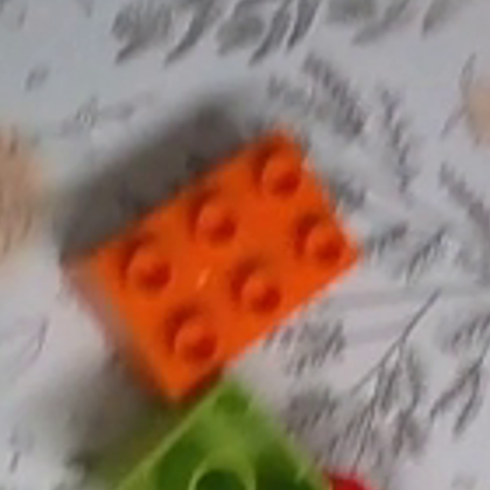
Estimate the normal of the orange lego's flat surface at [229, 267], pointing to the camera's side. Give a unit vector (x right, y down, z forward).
x=0.39, y=-0.06, z=-0.92
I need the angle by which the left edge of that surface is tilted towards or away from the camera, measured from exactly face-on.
Towards by 22°.
